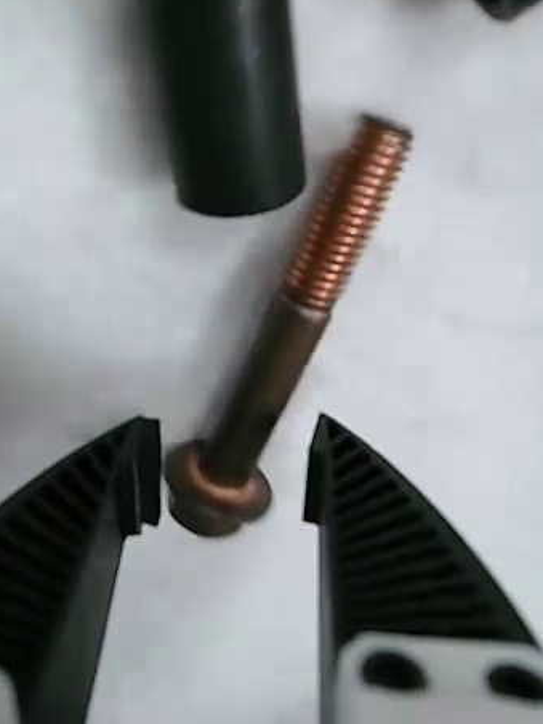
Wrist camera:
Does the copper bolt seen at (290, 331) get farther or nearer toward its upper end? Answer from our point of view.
nearer
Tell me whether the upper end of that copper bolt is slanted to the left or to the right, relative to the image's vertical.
right
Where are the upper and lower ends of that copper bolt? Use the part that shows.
(387, 122) and (197, 533)
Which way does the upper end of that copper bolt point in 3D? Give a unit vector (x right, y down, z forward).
[0.37, -0.81, -0.44]
